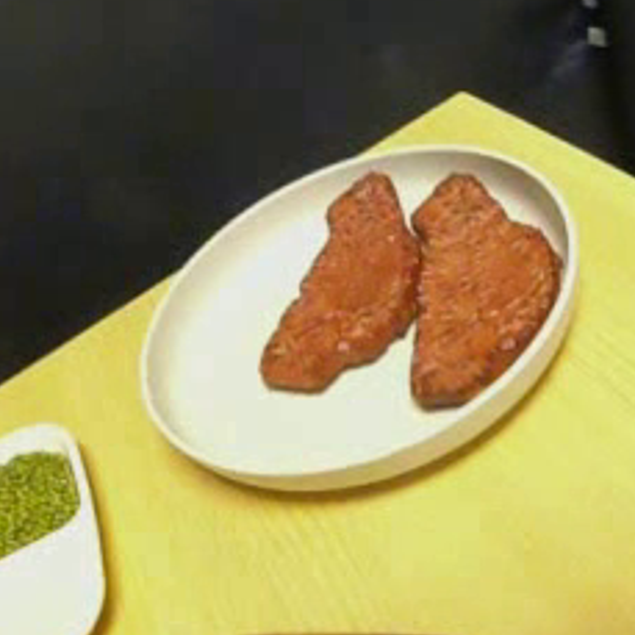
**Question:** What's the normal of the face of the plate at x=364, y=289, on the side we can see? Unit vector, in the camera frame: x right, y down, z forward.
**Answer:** (-0.56, -0.59, -0.58)

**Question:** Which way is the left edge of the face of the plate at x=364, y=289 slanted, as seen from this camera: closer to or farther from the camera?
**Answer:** Farther.

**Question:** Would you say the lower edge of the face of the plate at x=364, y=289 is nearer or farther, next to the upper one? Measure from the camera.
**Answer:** Nearer.

